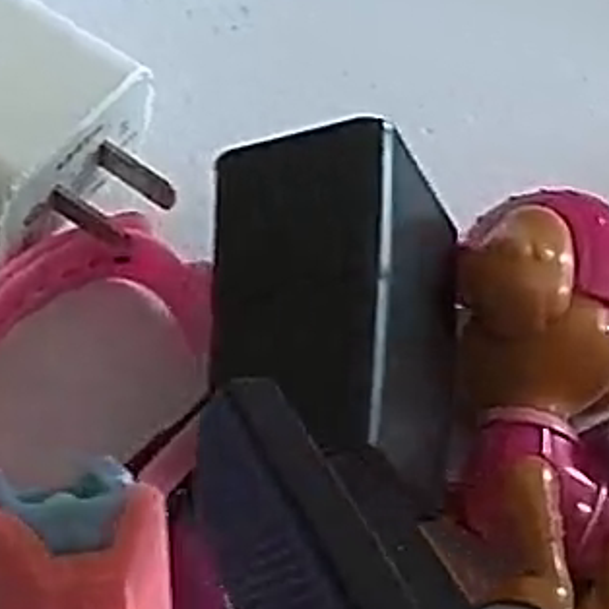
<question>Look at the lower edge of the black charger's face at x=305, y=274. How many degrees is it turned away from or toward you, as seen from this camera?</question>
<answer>26 deg toward me.</answer>
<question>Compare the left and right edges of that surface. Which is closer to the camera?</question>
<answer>The right edge.</answer>
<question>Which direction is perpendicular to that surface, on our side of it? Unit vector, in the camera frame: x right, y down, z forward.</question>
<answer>x=-0.23, y=-0.40, z=-0.89</answer>
